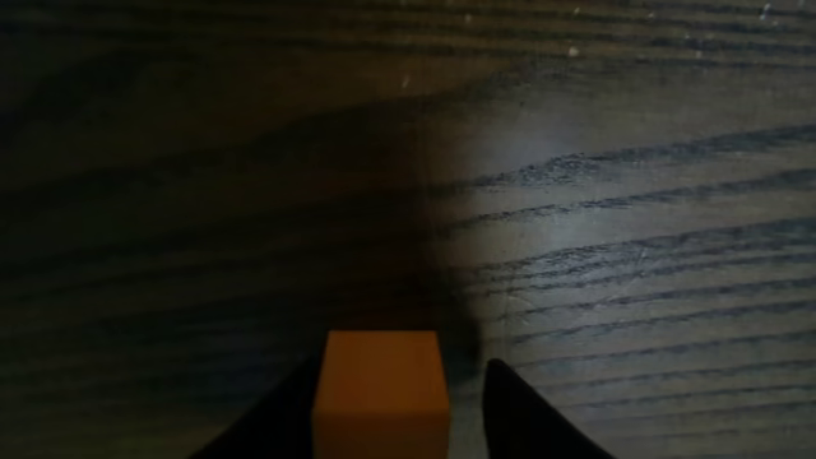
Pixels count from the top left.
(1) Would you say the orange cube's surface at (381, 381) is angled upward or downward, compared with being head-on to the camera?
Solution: up
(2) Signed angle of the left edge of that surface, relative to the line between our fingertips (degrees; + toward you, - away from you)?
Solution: 3
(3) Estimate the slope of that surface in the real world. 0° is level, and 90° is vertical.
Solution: 84°
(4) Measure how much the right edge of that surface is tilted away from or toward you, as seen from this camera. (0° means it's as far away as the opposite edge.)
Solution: 1° away
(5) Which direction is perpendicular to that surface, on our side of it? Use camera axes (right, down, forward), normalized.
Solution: [0.04, -0.91, -0.42]
